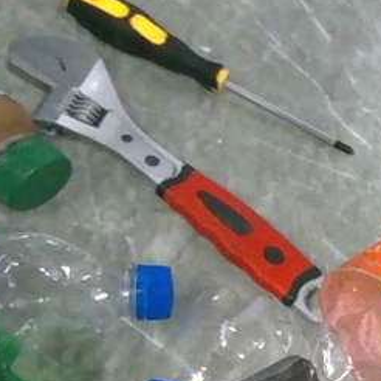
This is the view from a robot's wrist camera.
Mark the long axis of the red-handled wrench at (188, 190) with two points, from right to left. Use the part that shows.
(330, 308) and (11, 44)
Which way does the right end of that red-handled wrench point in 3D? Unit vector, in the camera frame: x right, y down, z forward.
(0.71, 0.63, -0.32)
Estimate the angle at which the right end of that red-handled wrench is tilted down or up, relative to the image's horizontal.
40 degrees down.
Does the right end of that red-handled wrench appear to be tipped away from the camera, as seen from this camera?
No.
